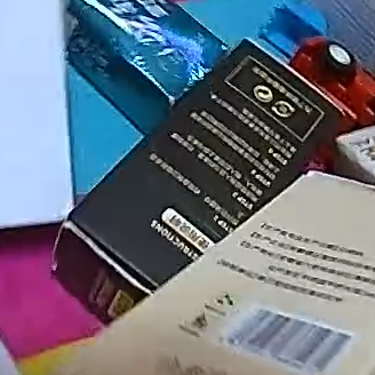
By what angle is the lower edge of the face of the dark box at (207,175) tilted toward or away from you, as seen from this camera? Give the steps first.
Normal (right, down, forward): (0.28, -0.43, -0.86)
Result: 28 degrees toward
